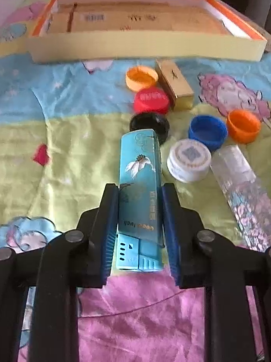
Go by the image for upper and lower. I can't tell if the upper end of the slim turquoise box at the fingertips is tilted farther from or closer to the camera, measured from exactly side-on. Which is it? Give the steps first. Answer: Ends: upper (140,129); lower (138,270)
Axis, lower to upper (right, down, forward): [0.02, -0.86, 0.51]
Result: Farther.
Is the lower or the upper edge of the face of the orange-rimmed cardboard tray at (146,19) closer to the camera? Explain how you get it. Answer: Normal (right, down, forward): [0.05, -0.55, -0.83]
Result: Lower.
